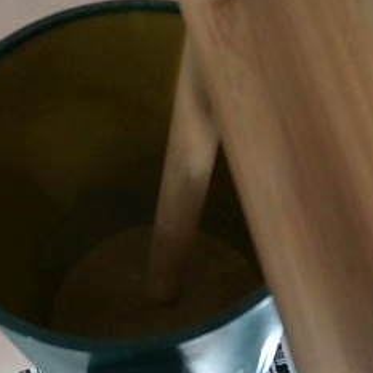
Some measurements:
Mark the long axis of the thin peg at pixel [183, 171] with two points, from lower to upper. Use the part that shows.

[163, 301] and [205, 35]

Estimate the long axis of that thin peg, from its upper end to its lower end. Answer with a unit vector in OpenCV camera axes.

(-0.09, 0.50, 0.86)

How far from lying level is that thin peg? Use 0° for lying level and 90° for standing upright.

6°

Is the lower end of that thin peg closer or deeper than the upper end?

Deeper

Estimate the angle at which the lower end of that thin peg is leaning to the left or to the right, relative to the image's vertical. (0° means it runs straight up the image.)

Left by 9°

